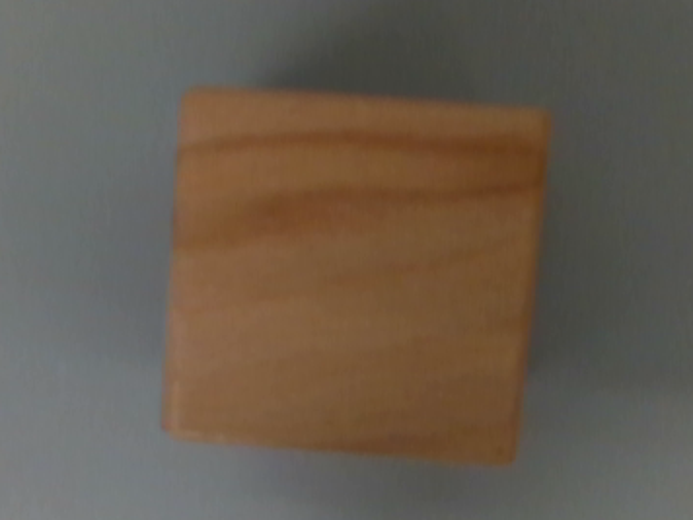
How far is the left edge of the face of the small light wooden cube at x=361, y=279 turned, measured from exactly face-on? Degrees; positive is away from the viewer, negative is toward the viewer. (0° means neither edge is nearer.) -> 1
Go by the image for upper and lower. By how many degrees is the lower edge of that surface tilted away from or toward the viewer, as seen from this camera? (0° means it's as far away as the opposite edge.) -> 4 deg away
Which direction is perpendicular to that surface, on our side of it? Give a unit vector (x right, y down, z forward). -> [-0.03, 0.05, -1.00]
